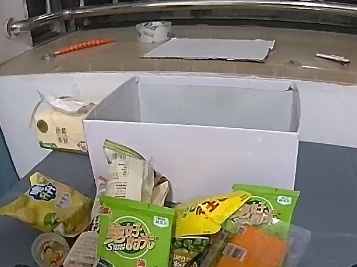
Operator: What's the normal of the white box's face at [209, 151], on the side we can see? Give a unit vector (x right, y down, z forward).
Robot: [-0.27, 0.45, -0.85]
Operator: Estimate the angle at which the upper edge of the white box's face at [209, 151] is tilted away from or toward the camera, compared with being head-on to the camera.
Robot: Toward the camera by 30 degrees.
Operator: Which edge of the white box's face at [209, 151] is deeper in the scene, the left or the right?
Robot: The left edge.
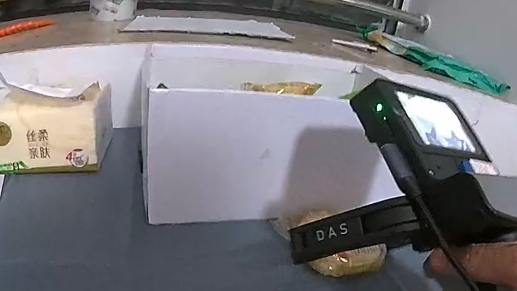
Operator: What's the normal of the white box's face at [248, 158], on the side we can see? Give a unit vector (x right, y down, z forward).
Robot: [0.24, 0.43, -0.87]
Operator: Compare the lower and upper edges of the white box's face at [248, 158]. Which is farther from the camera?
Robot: The lower edge.
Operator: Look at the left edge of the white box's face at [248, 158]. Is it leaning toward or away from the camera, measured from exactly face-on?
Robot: Toward the camera.
